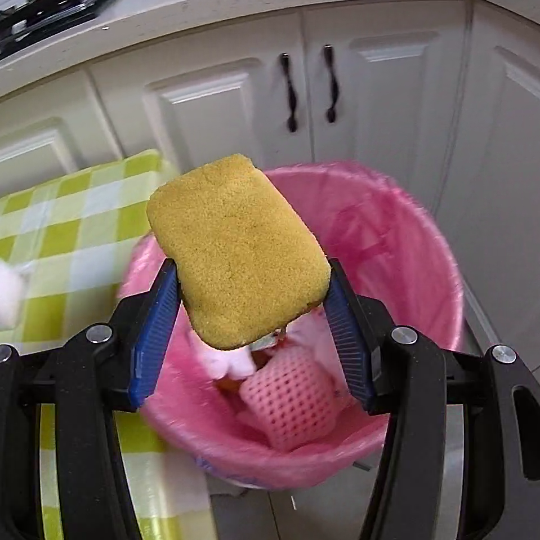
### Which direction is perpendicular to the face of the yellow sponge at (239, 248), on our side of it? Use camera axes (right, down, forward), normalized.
[-0.05, -0.35, -0.94]

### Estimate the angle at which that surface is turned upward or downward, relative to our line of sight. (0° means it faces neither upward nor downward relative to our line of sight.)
Up by 24°

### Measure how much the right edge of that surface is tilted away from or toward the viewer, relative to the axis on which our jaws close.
Toward by 6°

